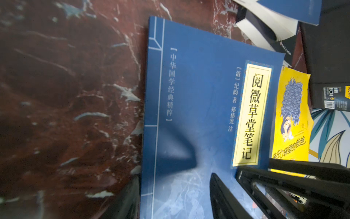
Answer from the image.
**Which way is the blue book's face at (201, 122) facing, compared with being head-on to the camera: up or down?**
Down.

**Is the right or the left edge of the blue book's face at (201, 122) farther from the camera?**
Right.

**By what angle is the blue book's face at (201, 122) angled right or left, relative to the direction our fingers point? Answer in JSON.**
{"direction": "right", "degrees": 20}

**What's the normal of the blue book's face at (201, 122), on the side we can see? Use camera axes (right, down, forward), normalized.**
x=0.33, y=0.12, z=-0.94

